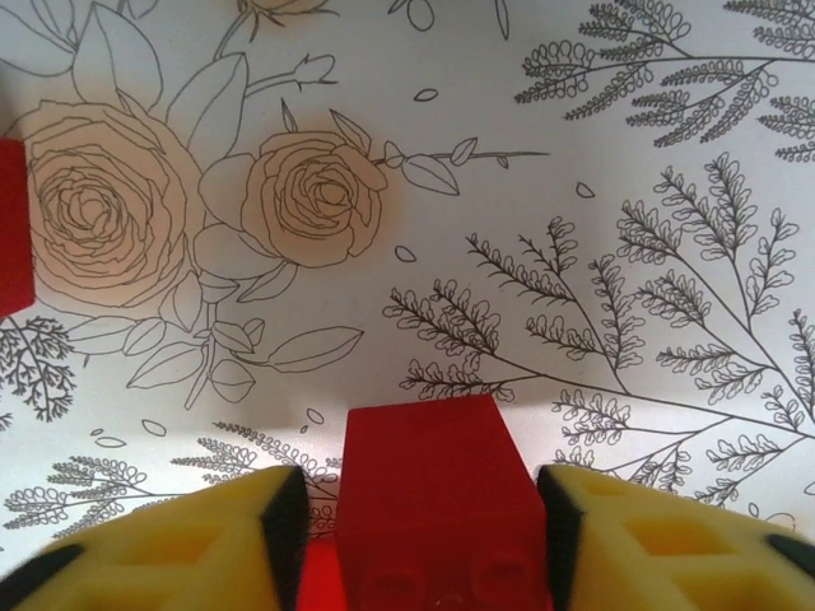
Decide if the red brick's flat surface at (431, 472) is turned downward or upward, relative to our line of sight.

Upward.

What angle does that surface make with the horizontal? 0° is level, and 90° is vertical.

88°.

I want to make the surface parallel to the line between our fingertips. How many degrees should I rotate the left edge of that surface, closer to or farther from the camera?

Turn it closer to the camera by 3°.

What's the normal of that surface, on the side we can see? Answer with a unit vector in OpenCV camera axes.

(-0.08, -0.95, -0.31)

